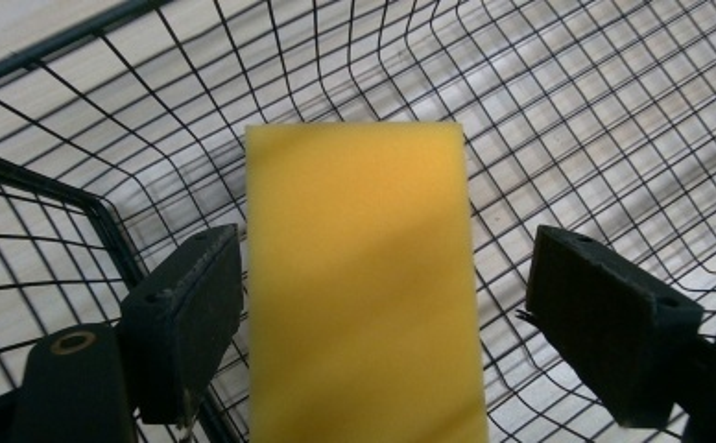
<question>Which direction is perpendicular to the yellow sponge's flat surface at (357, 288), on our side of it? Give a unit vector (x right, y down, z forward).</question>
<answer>[0.08, -0.14, -0.99]</answer>
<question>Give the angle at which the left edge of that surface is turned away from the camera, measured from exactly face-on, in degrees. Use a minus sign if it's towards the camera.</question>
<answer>-5</answer>
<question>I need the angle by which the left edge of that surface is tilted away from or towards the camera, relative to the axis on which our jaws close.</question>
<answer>4 degrees towards the camera.</answer>
